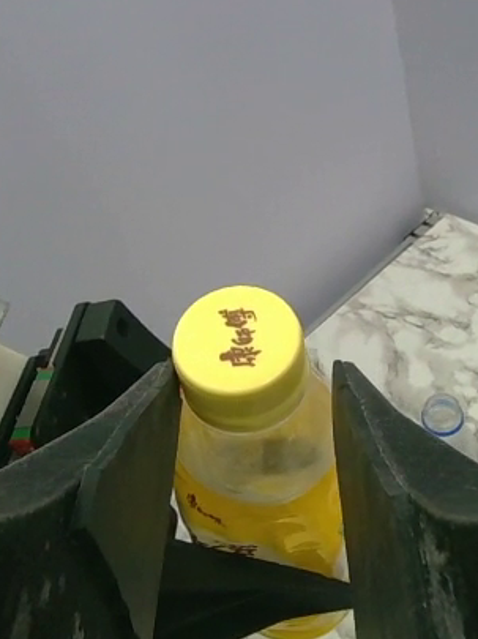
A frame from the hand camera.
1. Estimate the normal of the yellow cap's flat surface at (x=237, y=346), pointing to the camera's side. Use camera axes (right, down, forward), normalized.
[-0.13, -0.55, -0.82]
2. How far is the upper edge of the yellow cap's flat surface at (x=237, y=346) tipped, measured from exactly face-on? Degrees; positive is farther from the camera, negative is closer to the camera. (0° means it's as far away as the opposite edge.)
31
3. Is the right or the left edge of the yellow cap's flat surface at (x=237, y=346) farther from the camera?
the left edge
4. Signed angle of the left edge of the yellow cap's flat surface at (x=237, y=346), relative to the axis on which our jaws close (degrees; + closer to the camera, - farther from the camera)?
-3
